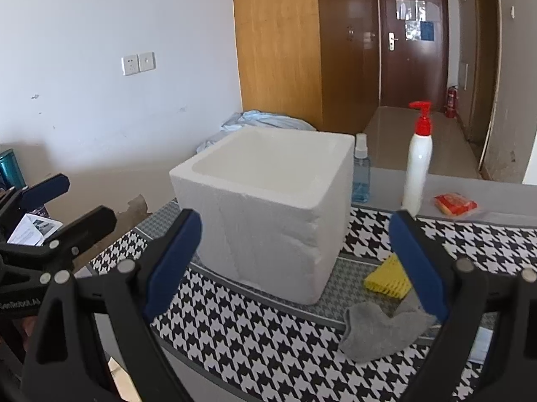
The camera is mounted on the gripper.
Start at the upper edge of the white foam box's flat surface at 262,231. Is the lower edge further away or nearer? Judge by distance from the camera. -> further away
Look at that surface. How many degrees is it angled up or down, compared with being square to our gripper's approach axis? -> down by 9 degrees
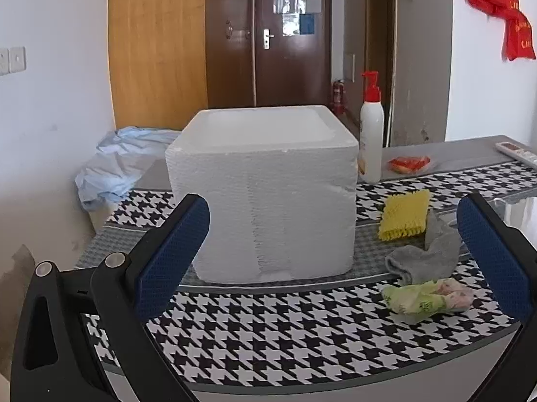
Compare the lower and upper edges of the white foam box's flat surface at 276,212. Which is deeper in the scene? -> lower
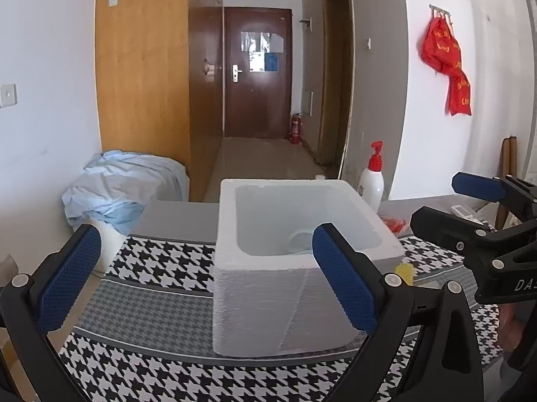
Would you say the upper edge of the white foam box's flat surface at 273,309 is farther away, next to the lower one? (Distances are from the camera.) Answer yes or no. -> no
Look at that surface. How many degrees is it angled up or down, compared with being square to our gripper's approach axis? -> down by 2 degrees
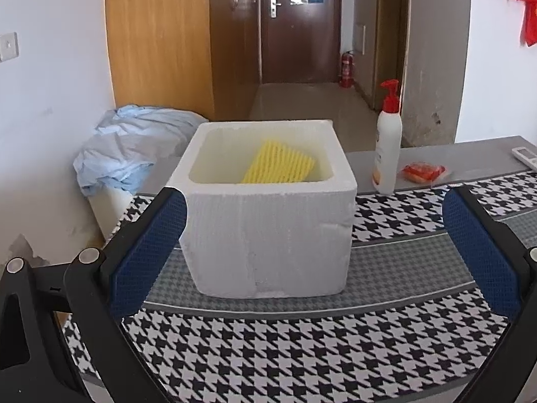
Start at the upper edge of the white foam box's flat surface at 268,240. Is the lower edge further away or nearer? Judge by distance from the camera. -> further away
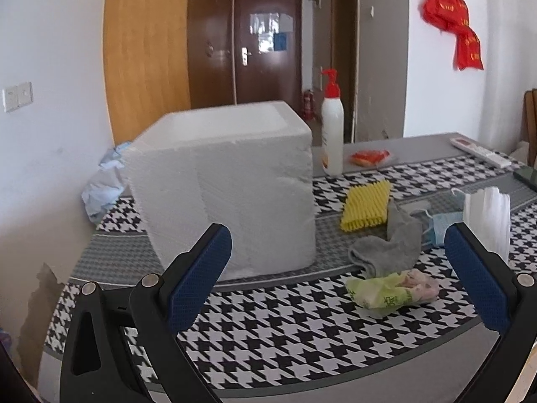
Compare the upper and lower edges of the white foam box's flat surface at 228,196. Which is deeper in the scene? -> lower
